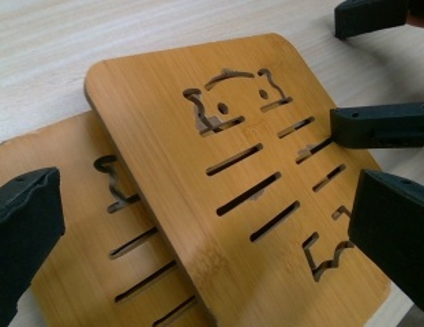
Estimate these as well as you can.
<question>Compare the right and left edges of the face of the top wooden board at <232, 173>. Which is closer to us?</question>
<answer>The left edge.</answer>
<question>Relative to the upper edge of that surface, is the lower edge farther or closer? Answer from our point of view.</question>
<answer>Closer.</answer>
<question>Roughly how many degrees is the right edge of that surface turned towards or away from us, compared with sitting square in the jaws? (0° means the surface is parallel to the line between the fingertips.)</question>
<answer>Away from us by 24°.</answer>
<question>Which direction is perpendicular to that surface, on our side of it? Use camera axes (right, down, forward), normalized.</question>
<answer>(0.50, -0.37, -0.78)</answer>
